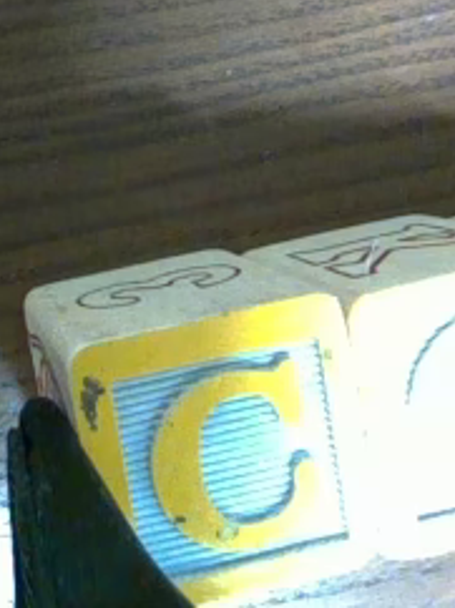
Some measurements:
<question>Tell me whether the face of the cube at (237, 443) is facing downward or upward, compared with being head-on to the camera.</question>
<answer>down</answer>
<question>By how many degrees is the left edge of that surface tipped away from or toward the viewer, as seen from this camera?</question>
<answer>23° toward</answer>
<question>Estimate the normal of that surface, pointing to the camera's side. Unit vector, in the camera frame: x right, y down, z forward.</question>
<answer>[0.37, 0.21, -0.90]</answer>
